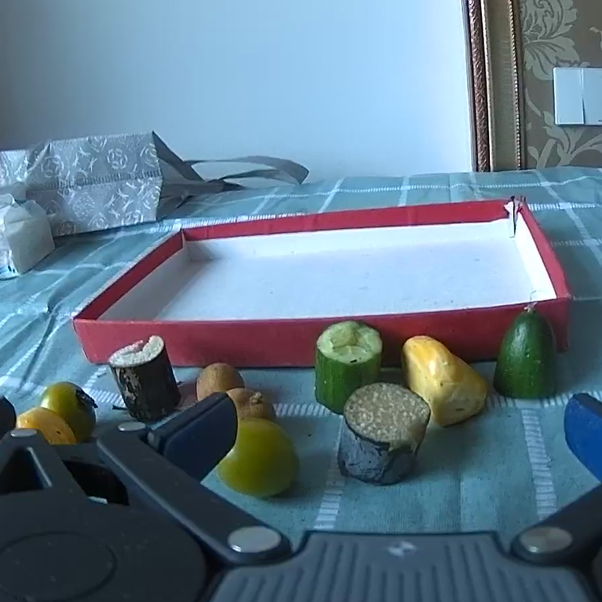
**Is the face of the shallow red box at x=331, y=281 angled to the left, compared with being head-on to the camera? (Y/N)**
Y

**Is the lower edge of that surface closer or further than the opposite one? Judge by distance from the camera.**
closer

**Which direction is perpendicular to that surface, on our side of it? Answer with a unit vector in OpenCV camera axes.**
(-0.17, -0.86, -0.47)

